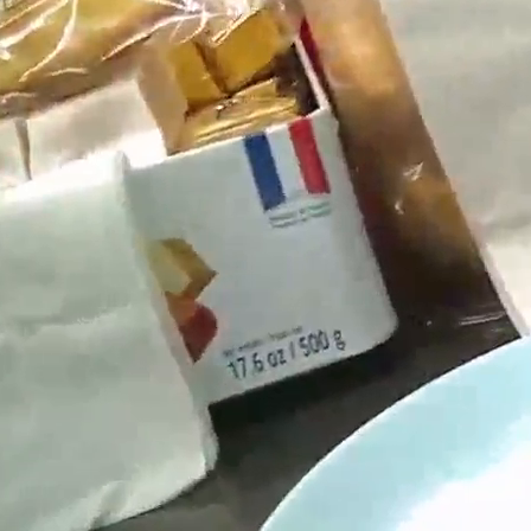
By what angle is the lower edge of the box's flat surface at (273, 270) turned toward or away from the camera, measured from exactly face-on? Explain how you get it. Normal (right, down, forward): [0.05, 0.28, -0.96]
Result: Away by 16 degrees.
